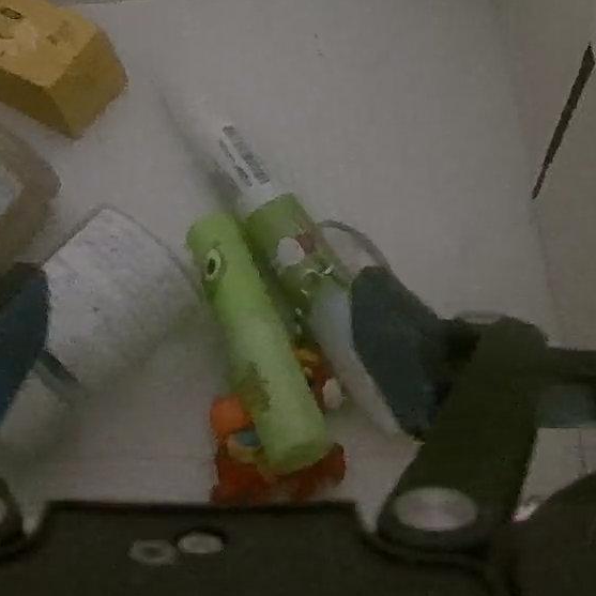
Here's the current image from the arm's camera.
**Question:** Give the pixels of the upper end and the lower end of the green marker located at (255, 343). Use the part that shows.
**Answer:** (208, 217) and (302, 468)

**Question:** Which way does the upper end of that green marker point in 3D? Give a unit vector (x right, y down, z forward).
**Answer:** [-0.34, -0.78, 0.53]

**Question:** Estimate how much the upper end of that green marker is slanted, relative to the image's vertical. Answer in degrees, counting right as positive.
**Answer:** -21

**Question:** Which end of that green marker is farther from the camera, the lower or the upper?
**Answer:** the upper end

